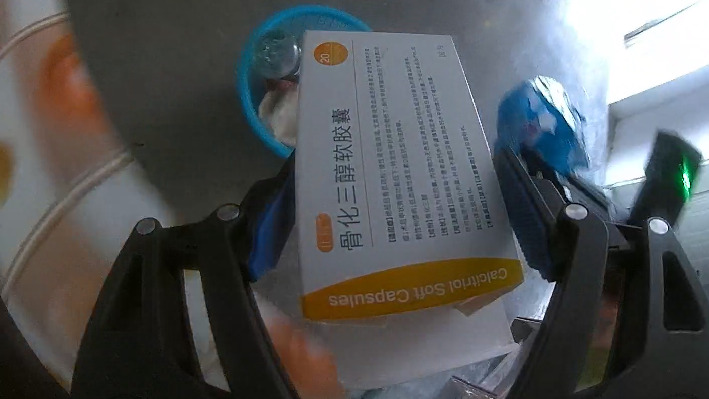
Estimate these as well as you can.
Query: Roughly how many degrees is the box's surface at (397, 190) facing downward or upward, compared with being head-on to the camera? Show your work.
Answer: Normal (right, down, forward): [0.02, -0.31, -0.95]
Result: 20° upward
